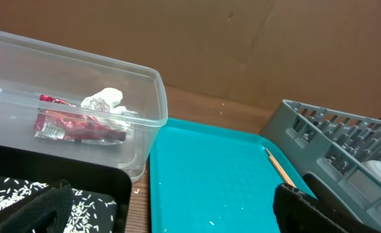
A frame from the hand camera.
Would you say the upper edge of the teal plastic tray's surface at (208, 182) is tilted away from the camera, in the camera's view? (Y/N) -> Y
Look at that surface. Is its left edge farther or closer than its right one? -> Closer
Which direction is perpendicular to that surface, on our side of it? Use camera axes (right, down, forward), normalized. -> [0.33, -0.82, -0.48]
